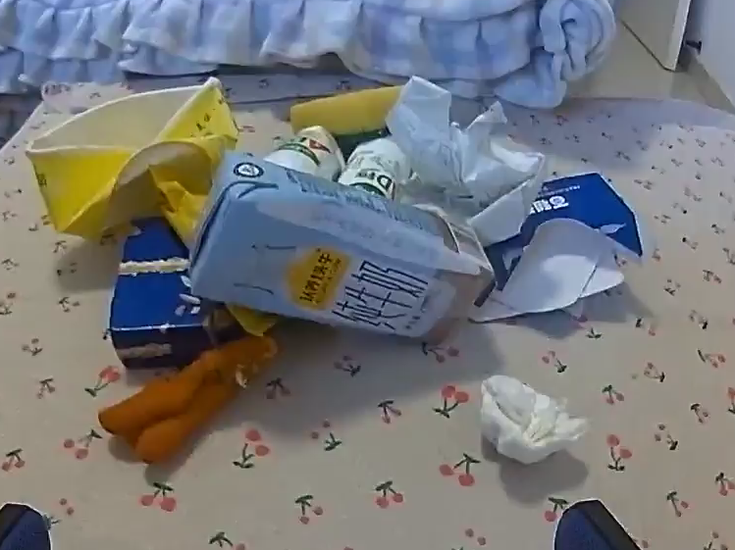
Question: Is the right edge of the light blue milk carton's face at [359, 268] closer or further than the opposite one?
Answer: Further

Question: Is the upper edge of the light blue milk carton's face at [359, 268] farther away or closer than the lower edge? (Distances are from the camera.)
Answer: Closer

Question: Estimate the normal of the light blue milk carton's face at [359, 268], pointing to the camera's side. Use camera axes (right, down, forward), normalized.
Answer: (0.20, 0.56, -0.80)

